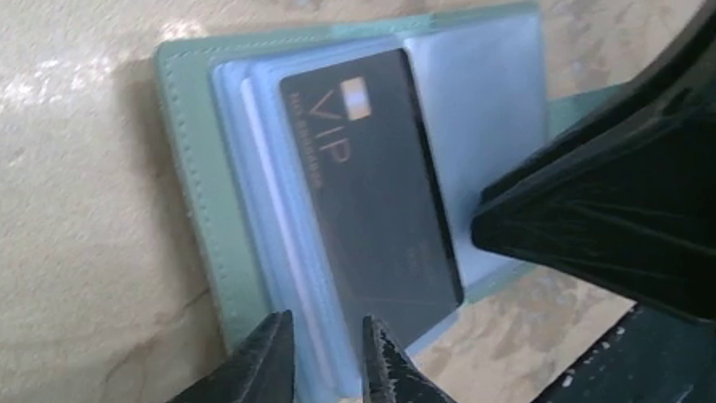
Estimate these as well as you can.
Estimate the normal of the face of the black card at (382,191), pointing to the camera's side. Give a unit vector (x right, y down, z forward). x=0.68, y=-0.02, z=-0.73
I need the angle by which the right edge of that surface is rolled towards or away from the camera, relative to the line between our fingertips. Away by 43°
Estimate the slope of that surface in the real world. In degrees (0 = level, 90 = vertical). 5°
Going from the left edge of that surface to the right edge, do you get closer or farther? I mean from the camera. Farther
